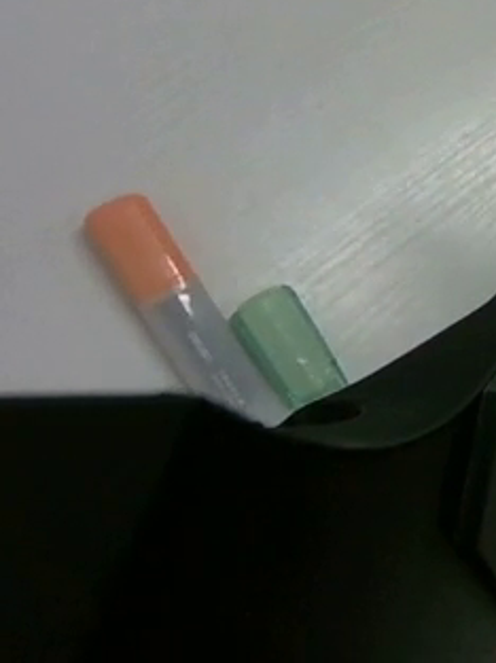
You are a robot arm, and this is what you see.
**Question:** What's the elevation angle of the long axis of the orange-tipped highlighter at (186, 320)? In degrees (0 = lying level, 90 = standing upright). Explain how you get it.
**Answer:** Ends: upper (102, 205); lower (266, 430)
Axis, lower to upper (right, down, forward): [-0.56, -0.83, -0.06]
Up: [0.00, -0.08, -1.00]
Result: 7 degrees

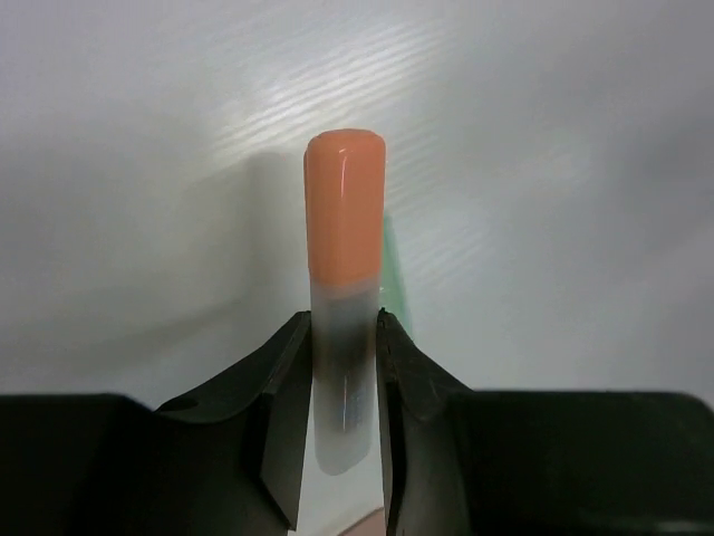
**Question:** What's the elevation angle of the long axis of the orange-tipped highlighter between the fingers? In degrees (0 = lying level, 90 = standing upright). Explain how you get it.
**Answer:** Ends: upper (344, 129); lower (344, 473)
Axis, lower to upper (right, down, forward): [0.01, -0.92, -0.39]
Up: [0.35, 0.23, -0.91]
Result: 8 degrees

